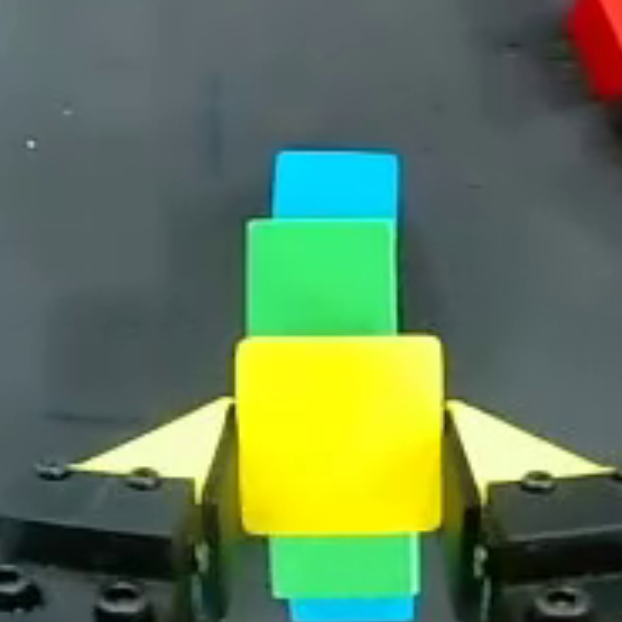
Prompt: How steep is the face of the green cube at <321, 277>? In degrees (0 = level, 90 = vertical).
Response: 2 deg

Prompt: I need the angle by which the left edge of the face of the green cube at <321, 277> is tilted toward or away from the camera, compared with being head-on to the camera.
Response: away by 2 deg

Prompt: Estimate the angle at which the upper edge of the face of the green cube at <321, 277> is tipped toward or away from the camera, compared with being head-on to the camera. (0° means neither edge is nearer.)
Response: away by 4 deg

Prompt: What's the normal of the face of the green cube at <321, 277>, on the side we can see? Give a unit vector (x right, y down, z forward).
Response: (-0.04, -0.03, -1.00)

